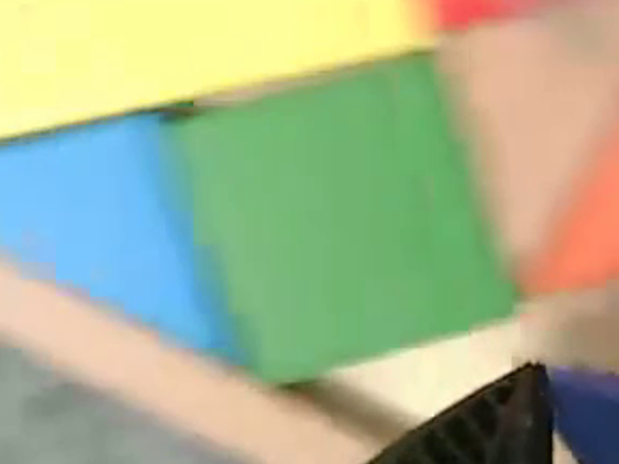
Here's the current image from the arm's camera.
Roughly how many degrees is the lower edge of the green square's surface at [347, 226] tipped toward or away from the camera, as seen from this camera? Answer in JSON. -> {"direction": "away", "degrees": 8}
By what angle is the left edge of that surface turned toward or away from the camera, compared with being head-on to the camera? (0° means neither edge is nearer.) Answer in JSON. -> {"direction": "away", "degrees": 10}
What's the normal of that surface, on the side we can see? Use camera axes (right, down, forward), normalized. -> (-0.20, 0.14, -0.97)
